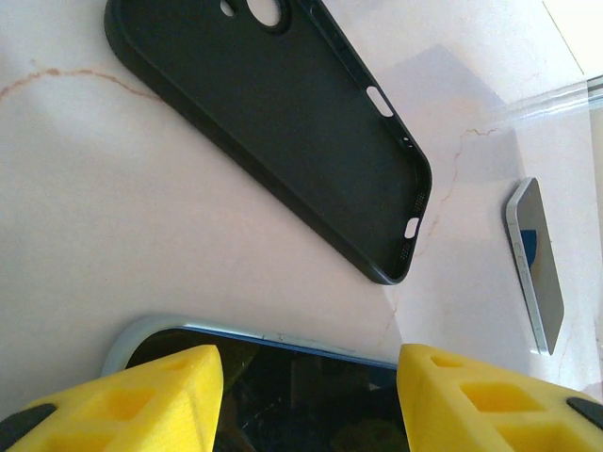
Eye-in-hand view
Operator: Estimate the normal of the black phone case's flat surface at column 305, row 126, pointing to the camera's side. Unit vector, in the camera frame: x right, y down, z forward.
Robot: x=0.68, y=-0.09, z=-0.73
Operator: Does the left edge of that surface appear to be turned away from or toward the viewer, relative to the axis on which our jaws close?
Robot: Toward
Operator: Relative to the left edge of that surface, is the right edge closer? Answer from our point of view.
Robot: No
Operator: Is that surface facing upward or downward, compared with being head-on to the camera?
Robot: Up
